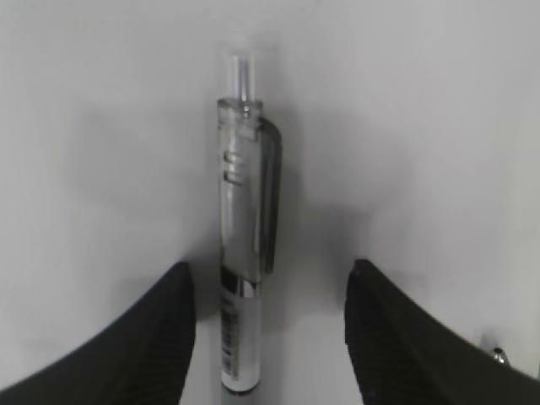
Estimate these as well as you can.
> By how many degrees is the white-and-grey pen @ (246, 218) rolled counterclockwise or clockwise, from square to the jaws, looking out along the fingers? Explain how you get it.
Ends: upper (250, 55); lower (241, 394)
Axis, lower to upper (right, down, forward): [0.04, -0.94, -0.35]
Fingers: [-0.02, -0.45, 0.89]
Result: 2° clockwise
